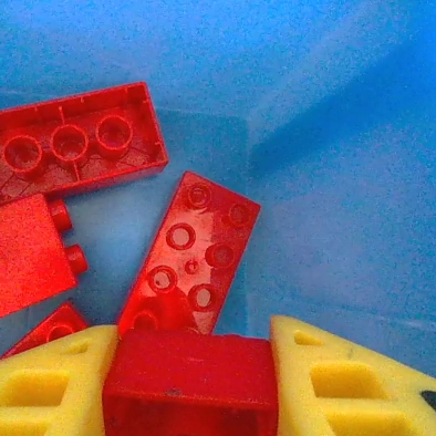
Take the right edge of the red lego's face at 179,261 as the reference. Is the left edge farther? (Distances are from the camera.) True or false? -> False
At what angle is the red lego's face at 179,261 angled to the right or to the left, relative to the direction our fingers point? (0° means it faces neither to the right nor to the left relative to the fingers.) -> To the right by 13 degrees
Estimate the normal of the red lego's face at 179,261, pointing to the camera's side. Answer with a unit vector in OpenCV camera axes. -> x=0.24, y=-0.13, z=-0.96
